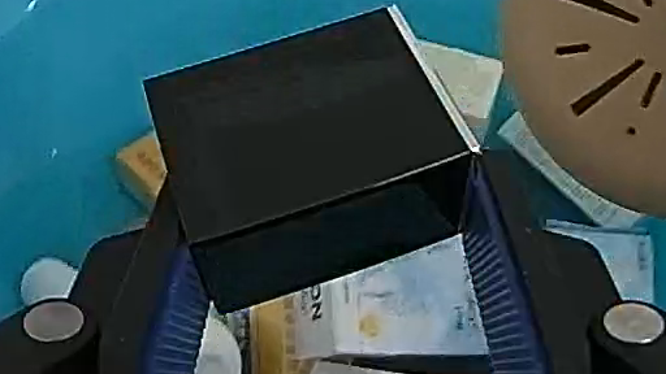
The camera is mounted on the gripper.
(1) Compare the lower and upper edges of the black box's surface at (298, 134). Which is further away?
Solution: The upper edge.
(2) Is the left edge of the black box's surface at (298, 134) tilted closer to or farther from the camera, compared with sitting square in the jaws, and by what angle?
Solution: 3 degrees farther from the camera.
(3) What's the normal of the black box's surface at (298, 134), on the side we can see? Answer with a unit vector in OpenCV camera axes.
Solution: [-0.04, -0.51, -0.86]
